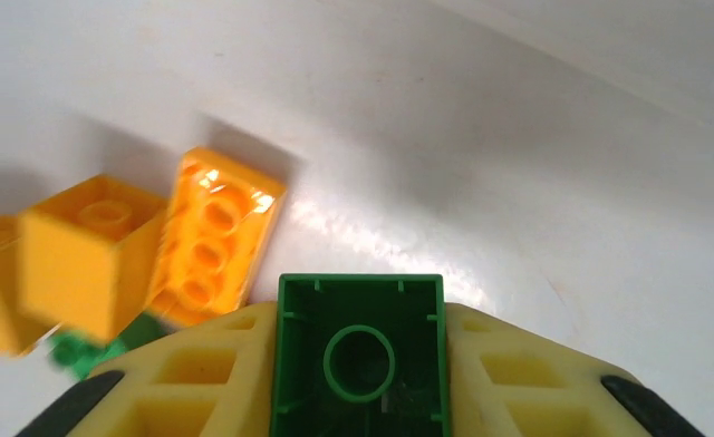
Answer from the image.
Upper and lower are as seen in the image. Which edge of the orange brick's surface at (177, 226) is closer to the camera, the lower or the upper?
the upper edge
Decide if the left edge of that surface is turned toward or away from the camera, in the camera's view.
away from the camera
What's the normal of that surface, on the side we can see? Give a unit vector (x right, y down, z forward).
[-0.18, 0.46, -0.87]
